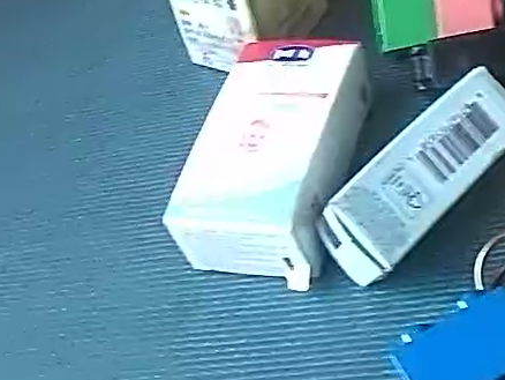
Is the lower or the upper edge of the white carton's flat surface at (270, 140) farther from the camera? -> upper
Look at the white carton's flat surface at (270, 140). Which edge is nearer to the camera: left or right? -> right
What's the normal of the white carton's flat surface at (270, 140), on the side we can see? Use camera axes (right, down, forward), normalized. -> [-0.36, -0.62, -0.70]
